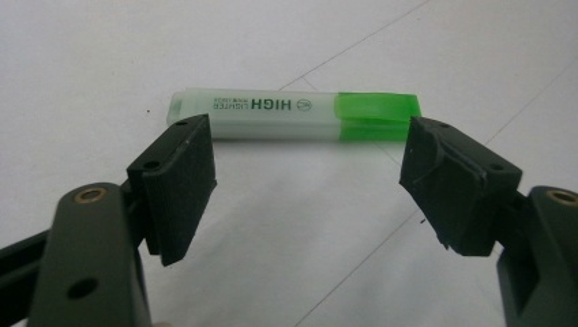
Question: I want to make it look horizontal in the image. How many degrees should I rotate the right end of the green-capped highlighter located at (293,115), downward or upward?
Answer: Turn it up by 2 degrees.

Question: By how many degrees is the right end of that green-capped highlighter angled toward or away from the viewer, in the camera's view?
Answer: Away by 1 degree.

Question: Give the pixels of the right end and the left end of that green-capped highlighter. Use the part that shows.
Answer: (419,120) and (167,110)

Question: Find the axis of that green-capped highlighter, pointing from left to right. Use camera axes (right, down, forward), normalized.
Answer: [1.00, 0.04, 0.00]

